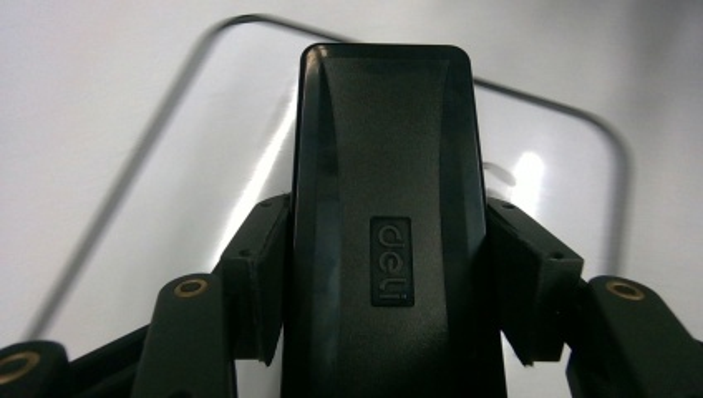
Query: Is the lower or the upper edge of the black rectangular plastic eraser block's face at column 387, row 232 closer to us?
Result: lower
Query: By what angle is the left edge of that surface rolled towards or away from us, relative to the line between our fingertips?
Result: towards by 1 degree
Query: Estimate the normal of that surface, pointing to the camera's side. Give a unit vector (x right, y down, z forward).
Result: x=0.03, y=-0.32, z=-0.95
